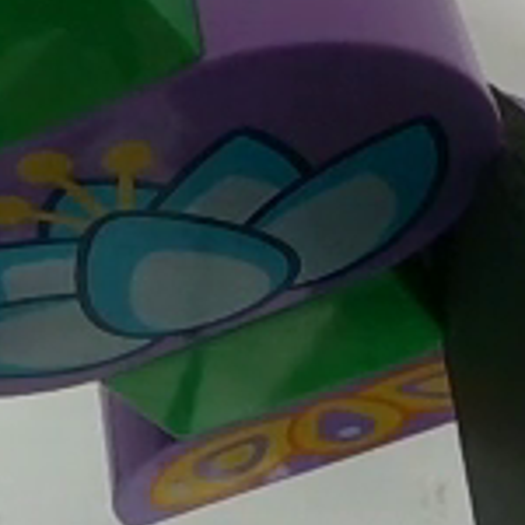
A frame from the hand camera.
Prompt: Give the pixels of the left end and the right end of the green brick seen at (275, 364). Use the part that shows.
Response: (118, 422) and (430, 306)

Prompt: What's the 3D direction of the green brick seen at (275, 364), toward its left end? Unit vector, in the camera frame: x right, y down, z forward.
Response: x=-0.90, y=0.35, z=0.26

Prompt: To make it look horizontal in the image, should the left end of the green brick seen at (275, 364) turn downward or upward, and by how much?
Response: turn it up by 20 degrees

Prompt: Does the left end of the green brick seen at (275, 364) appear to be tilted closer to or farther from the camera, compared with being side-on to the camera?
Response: farther

